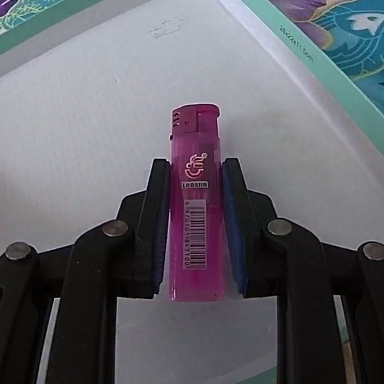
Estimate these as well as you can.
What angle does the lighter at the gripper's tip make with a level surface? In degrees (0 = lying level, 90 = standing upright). 0 degrees
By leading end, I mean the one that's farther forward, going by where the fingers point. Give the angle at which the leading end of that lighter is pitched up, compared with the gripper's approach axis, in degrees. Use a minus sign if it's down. 38
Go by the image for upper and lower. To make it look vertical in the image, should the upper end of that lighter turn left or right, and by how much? turn it right by 1 degree
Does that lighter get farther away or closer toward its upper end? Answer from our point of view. farther away
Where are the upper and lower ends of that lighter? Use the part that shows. (193, 103) and (197, 302)
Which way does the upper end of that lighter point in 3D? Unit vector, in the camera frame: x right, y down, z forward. x=-0.01, y=-0.95, z=0.31
